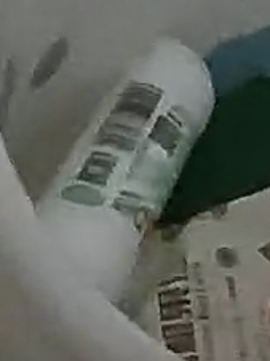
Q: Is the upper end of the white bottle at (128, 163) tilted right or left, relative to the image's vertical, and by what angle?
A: 27° right
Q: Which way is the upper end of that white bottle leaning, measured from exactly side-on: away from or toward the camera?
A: away from the camera
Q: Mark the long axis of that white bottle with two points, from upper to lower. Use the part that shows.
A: (186, 46) and (68, 278)
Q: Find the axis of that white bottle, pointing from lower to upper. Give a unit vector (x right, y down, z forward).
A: (0.36, -0.73, 0.58)
